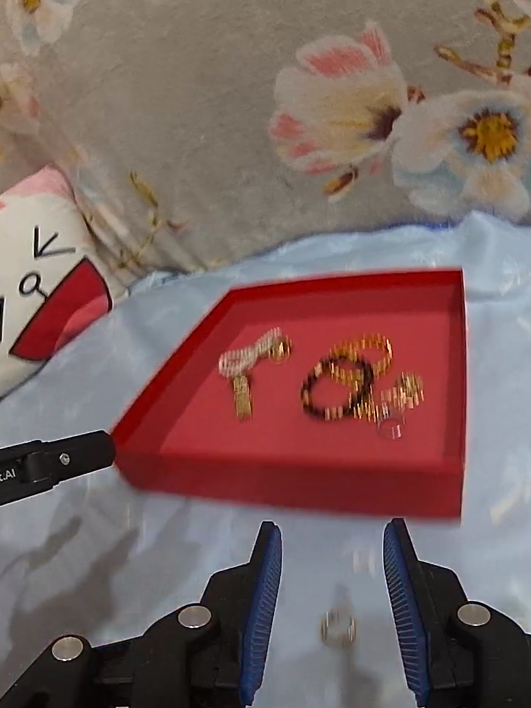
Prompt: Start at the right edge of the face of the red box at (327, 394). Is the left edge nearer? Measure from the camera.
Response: no

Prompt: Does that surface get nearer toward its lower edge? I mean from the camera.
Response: yes

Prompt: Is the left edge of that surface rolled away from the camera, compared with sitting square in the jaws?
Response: yes

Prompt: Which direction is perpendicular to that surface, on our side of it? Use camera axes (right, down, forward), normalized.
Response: (-0.29, -0.81, -0.51)

